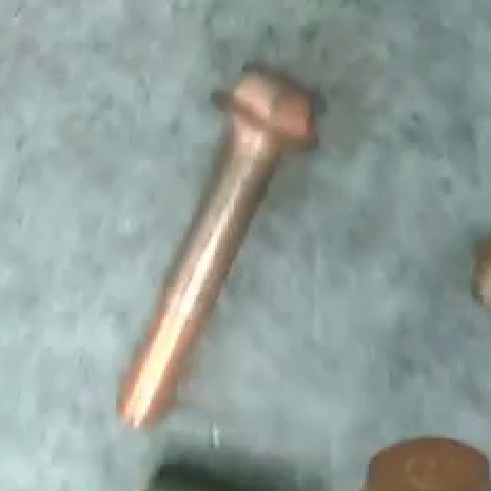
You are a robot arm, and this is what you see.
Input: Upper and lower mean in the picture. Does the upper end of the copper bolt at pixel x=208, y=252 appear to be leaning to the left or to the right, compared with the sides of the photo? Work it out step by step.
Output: Ends: upper x=284, y=78; lower x=131, y=425
Result: right
